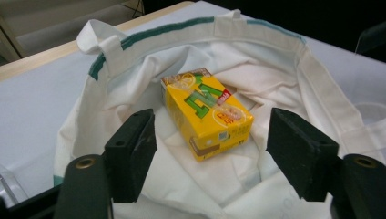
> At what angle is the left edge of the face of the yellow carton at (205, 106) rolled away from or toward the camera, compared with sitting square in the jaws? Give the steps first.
Normal (right, down, forward): x=0.04, y=-0.72, z=-0.70
Line between the fingertips: x=1.00, y=0.00, z=0.00
Result: 2 degrees toward the camera
